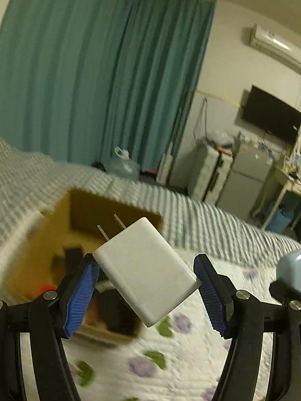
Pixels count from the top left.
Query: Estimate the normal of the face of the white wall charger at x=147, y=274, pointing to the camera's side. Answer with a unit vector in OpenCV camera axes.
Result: x=0.11, y=-0.41, z=-0.90
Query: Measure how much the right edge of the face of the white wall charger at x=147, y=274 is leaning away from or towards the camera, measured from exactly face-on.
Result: Away by 6°.
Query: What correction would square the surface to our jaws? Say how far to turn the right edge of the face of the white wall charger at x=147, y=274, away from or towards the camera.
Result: Turn it towards the camera by 4°.
